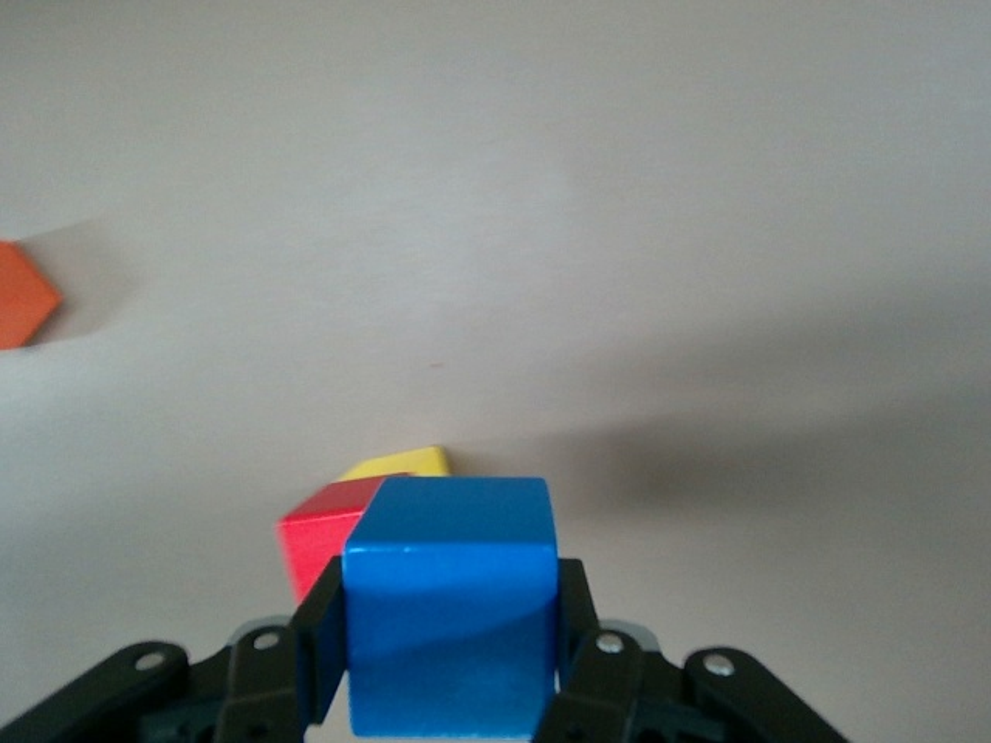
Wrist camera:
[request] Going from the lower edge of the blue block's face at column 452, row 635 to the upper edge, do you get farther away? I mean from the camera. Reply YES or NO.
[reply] NO
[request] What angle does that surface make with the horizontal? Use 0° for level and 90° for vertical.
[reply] 9 degrees
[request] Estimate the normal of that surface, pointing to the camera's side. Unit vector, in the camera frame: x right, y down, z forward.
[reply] (-0.03, 0.08, -1.00)
